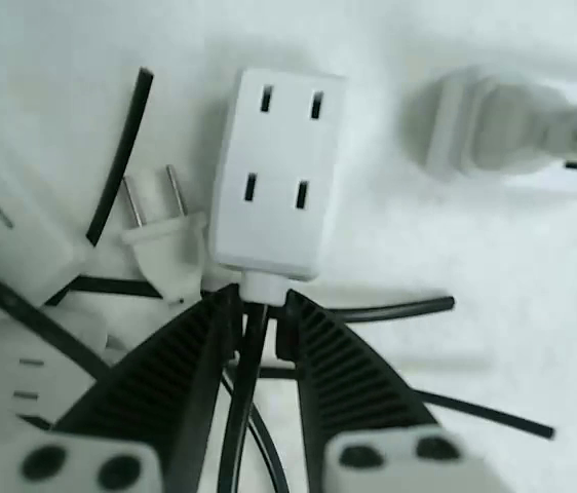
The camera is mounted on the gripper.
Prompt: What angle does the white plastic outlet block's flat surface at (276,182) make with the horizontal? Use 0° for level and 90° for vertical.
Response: 12°

